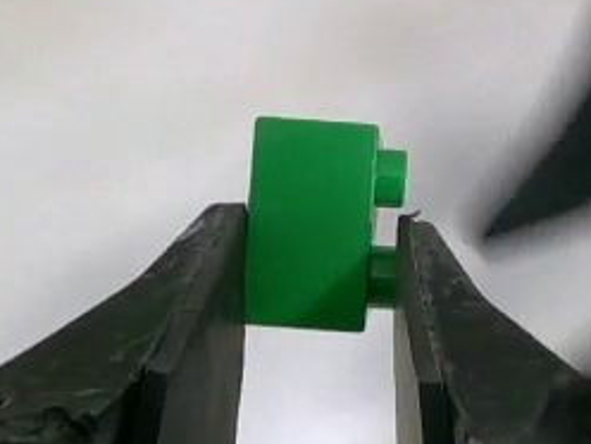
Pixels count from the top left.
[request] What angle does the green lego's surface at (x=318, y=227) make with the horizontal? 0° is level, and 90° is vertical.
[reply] 32°
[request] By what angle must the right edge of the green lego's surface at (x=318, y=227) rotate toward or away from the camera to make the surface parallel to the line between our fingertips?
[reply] Turn it 2° away from the camera
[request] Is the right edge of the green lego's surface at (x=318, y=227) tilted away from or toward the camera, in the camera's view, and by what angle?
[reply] 4° toward the camera
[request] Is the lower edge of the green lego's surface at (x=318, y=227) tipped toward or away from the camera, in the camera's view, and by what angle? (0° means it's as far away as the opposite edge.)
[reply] 1° away from the camera
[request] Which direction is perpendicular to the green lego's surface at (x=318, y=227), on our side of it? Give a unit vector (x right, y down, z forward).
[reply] x=-0.10, y=0.00, z=-0.99
